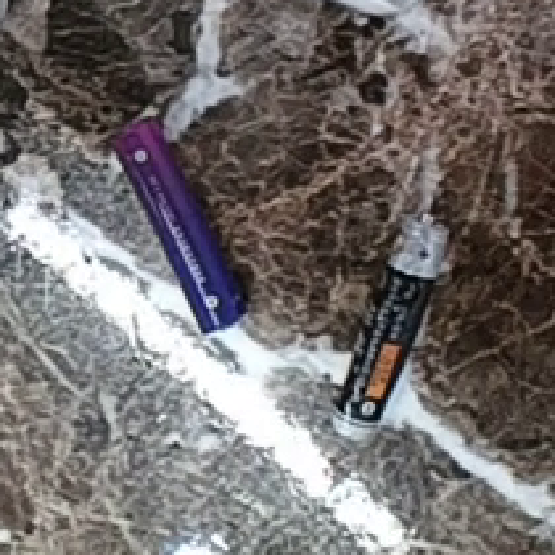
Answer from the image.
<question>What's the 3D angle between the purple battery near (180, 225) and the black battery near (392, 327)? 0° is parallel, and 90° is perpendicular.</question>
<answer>46°.</answer>
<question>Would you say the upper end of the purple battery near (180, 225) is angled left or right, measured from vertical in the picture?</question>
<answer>Left.</answer>
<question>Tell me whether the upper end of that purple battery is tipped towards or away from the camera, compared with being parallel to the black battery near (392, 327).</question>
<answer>Away.</answer>
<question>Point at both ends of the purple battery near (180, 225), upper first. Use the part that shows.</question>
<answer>(130, 126) and (228, 326)</answer>
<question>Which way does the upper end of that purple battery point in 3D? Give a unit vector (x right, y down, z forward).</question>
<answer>(-0.45, -0.88, -0.16)</answer>
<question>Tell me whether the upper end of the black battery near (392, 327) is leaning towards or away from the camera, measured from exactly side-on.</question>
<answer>Towards.</answer>
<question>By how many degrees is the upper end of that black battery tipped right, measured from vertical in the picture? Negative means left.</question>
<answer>22</answer>
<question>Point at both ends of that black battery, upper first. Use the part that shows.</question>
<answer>(431, 218) and (346, 432)</answer>
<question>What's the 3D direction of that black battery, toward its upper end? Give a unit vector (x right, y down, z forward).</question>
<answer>(0.33, -0.92, -0.23)</answer>
